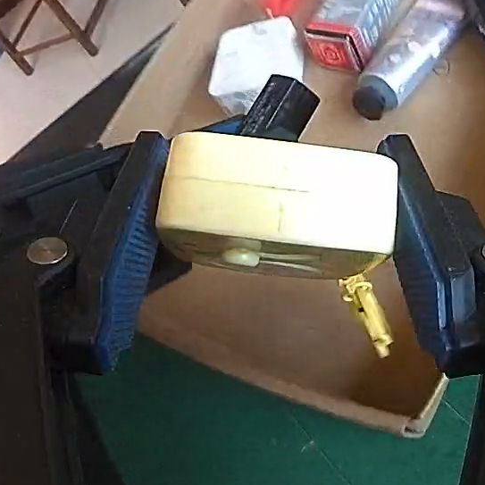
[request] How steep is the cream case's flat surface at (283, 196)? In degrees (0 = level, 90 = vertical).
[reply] 31°
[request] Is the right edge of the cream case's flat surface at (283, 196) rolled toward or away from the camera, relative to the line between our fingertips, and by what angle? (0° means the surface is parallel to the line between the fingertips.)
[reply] 2° away
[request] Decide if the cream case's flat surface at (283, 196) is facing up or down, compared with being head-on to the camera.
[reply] up
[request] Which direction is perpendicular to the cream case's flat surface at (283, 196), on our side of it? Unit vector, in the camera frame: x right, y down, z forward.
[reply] (-0.01, -0.12, -0.99)
